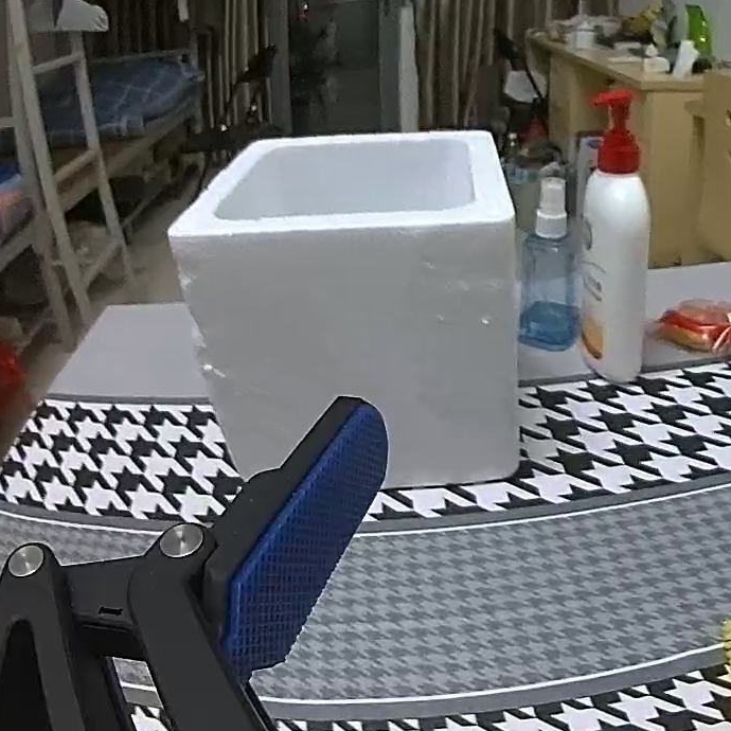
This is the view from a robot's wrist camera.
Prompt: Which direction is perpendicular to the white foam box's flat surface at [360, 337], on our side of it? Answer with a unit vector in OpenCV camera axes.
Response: [-0.08, 0.55, -0.83]

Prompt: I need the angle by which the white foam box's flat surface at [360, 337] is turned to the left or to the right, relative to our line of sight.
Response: 6° to the left

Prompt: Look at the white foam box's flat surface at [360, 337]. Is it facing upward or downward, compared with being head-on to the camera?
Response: Downward

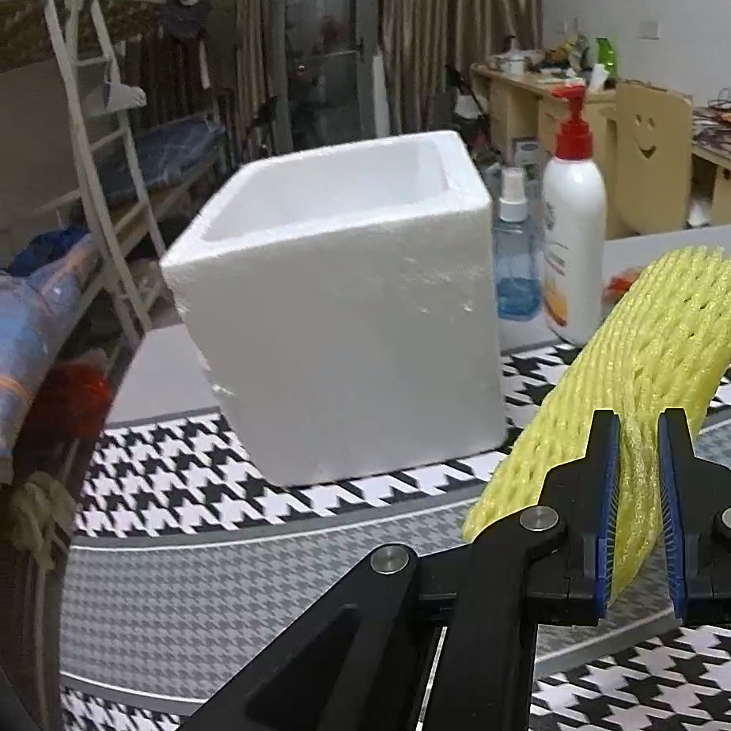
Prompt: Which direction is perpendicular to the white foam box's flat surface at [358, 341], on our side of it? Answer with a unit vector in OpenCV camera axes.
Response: [-0.01, 0.61, -0.79]

